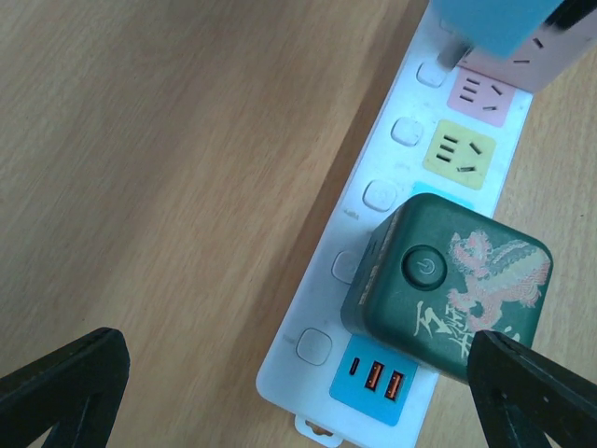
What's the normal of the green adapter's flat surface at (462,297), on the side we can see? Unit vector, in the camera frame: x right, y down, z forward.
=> x=0.02, y=-0.25, z=-0.97
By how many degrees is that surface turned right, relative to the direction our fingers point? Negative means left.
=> 2
